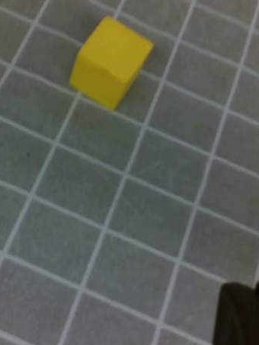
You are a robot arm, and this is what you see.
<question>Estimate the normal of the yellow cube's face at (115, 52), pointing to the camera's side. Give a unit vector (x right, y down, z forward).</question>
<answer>(0.28, -0.36, -0.89)</answer>
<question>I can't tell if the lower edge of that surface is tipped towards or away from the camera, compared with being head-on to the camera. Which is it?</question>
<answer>Towards</answer>
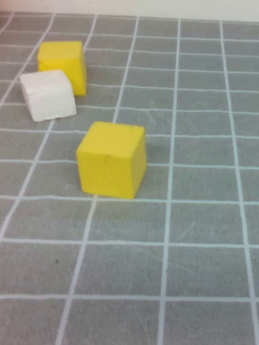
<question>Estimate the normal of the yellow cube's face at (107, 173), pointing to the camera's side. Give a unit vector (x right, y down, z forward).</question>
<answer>(-0.26, 0.59, -0.76)</answer>
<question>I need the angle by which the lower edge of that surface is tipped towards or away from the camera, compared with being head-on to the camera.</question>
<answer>38° away</answer>
